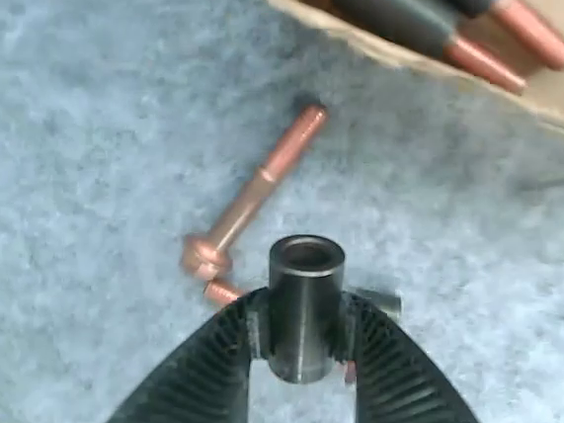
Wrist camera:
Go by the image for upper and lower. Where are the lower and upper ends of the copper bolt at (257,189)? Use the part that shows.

(192,275) and (321,106)

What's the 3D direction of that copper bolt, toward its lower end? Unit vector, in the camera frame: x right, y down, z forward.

(-0.60, 0.76, 0.24)

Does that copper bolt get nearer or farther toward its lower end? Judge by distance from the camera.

farther

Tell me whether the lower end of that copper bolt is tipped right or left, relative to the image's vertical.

left

